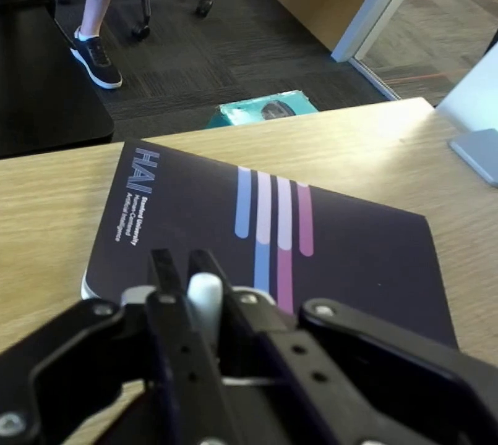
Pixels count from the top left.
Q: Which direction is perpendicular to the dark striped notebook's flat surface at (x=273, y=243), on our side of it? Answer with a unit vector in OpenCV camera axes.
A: [0.38, -0.59, -0.71]
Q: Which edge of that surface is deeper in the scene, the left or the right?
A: right
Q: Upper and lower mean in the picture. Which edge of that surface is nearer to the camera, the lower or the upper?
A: lower
